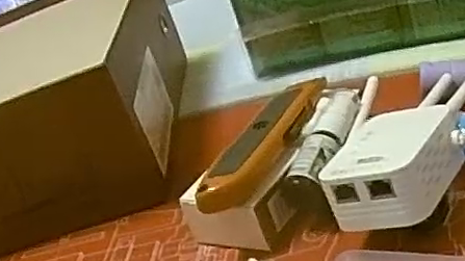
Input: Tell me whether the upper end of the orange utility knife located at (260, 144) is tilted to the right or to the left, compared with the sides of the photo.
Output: to the right
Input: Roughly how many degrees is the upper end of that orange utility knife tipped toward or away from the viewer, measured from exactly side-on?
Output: away from the viewer by 46°
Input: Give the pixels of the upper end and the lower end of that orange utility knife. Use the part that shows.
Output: (318, 75) and (204, 214)
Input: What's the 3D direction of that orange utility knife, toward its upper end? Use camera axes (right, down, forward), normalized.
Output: x=0.46, y=-0.54, z=0.70
